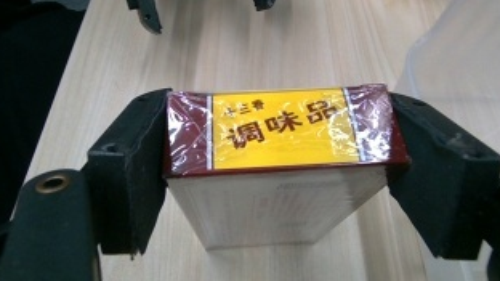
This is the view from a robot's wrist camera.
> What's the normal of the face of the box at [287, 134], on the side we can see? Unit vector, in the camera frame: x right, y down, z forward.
x=0.06, y=-0.39, z=-0.92
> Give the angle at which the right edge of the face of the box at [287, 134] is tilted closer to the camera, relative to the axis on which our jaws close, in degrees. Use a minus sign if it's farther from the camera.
-2
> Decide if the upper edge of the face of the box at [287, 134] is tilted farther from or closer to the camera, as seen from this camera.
farther
